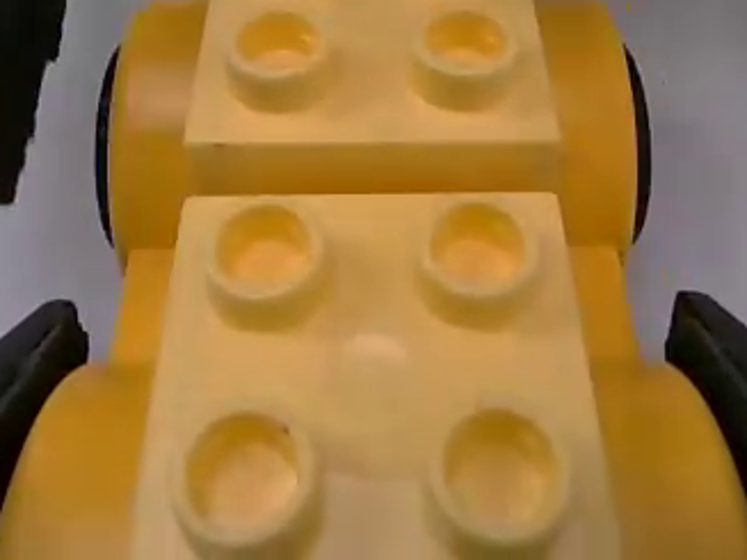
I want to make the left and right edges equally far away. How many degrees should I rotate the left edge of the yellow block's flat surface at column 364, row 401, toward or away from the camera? Turn it 1 degree toward the camera.
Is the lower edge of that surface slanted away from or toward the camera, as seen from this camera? Toward.
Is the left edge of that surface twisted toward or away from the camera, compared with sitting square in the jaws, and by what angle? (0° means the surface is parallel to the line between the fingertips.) 0 degrees.
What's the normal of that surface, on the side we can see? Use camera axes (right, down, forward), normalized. [-0.01, -0.47, -0.88]
